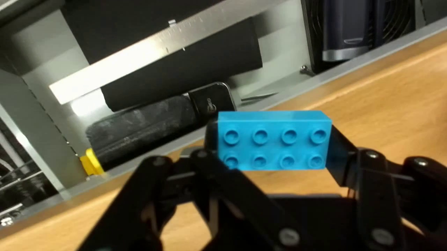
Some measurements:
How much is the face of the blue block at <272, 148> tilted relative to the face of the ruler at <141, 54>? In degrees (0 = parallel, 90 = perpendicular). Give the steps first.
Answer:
Normal (right, down, forward): [0.01, 0.24, -0.97]
Other normal: [0.00, 0.34, -0.94]
Result: 6 degrees
